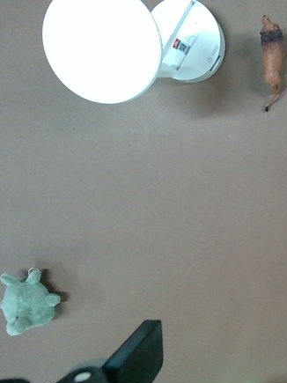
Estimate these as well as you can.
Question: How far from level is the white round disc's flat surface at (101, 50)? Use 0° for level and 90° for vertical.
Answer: 9°.

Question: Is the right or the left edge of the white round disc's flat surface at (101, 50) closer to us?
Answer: Right.

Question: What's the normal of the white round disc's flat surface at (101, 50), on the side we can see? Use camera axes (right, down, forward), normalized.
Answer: [-0.25, 0.24, -0.94]

